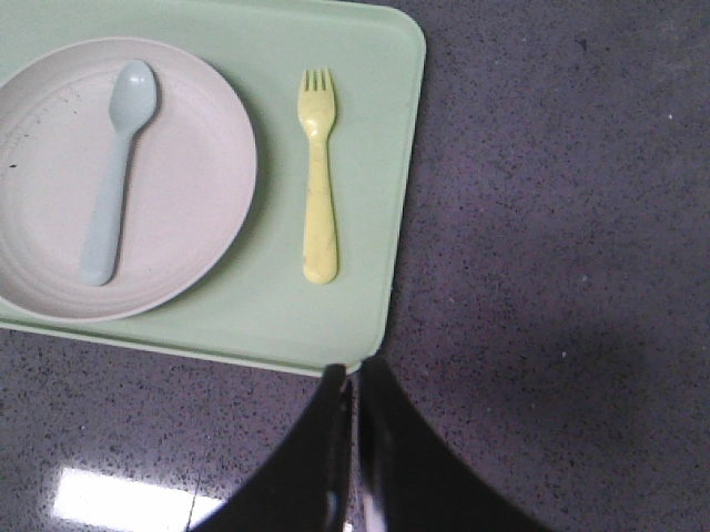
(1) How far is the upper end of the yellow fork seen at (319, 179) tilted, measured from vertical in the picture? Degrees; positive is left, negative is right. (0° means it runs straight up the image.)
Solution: 1
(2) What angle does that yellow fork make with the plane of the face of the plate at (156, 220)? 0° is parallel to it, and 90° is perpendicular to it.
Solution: 2 degrees
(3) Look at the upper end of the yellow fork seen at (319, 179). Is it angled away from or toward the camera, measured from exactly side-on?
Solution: away
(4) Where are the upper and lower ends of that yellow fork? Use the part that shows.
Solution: (317, 69) and (321, 283)
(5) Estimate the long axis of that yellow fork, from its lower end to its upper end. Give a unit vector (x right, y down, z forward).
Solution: (-0.03, -0.97, 0.23)
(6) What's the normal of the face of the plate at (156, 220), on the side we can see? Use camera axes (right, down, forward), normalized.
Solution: (-0.03, -0.26, -0.96)
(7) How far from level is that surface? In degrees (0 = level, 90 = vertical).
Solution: 1 degree
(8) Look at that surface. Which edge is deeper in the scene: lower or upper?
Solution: upper
